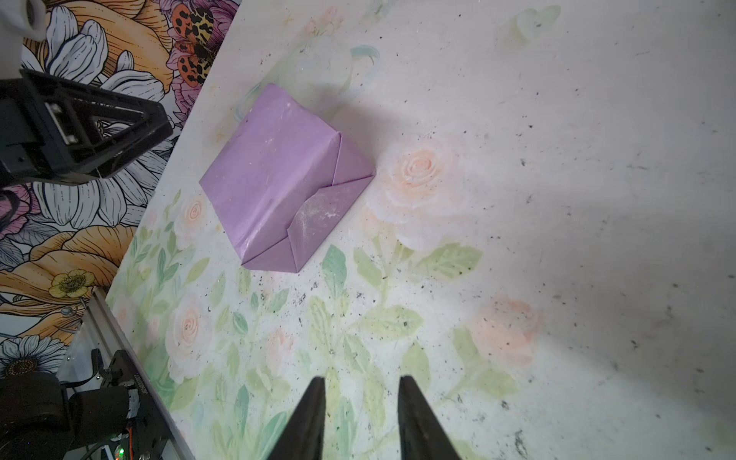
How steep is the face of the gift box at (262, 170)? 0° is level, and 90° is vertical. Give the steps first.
Normal (right, down, forward): [-0.42, -0.31, -0.85]
Up: [-0.44, -0.29, -0.85]
Result: 2 degrees.

